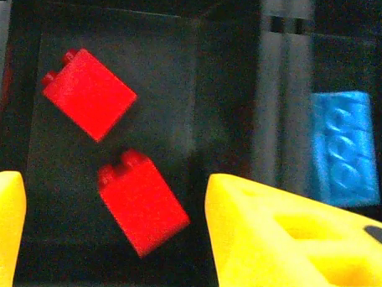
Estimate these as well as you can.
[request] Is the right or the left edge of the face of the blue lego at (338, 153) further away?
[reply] right
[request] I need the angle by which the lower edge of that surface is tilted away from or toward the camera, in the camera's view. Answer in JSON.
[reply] {"direction": "away", "degrees": 4}
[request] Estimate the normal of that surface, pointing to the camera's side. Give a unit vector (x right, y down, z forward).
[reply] (0.22, 0.06, -0.97)
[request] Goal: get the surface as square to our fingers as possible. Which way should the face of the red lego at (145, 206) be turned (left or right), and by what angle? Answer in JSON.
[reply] {"turn": "left", "degrees": 6}
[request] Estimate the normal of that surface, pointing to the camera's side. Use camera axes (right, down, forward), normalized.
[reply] (0.29, 0.05, -0.96)
